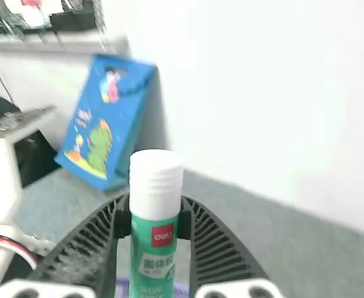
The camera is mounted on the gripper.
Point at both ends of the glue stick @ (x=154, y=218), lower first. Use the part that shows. (x=152, y=297) and (x=156, y=149)
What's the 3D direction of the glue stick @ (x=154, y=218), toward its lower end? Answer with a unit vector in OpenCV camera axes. [-0.05, 0.96, 0.26]
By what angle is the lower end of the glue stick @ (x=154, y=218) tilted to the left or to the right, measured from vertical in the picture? left by 2°
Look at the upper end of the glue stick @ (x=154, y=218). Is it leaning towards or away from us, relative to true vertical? away
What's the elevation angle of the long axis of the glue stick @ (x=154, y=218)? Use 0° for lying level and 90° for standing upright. 72°
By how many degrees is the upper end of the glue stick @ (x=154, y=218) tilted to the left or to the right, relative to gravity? right by 12°
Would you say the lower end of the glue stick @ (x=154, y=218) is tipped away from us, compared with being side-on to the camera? yes
